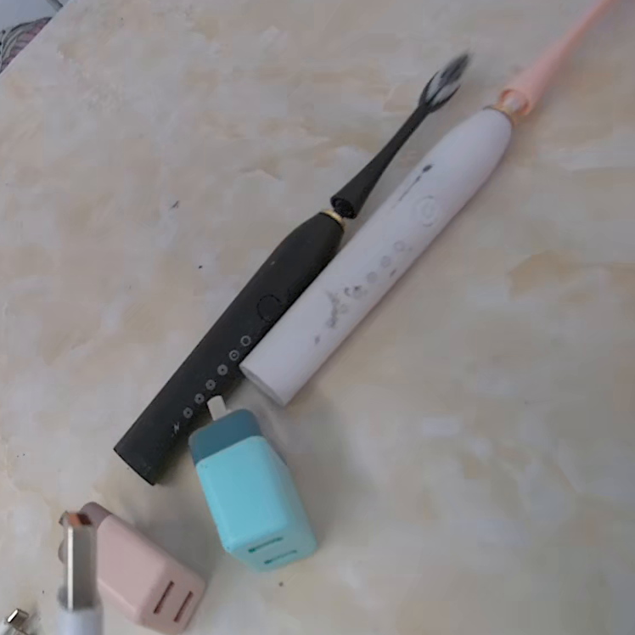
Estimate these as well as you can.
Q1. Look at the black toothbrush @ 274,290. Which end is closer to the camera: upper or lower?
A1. The lower end

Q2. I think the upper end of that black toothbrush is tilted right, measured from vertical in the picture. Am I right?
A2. Yes

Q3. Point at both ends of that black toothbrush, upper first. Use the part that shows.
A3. 467,55 and 129,466

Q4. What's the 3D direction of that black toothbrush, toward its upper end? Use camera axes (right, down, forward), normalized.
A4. [0.59, -0.72, 0.38]

